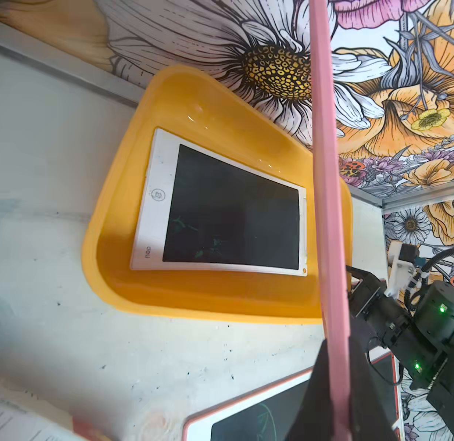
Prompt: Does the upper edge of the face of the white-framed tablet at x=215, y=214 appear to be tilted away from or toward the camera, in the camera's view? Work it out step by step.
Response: Normal (right, down, forward): x=0.47, y=-0.18, z=-0.87
Result: away

